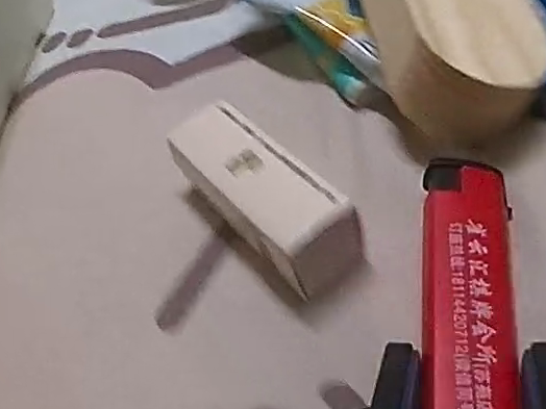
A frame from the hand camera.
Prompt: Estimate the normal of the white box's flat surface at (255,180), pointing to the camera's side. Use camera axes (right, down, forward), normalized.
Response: x=-0.29, y=-0.60, z=-0.74

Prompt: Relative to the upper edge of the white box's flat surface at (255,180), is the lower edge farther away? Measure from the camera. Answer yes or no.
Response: no

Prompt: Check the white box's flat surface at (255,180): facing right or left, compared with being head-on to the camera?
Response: left

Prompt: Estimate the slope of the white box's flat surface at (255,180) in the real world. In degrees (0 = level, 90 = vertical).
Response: 4 degrees

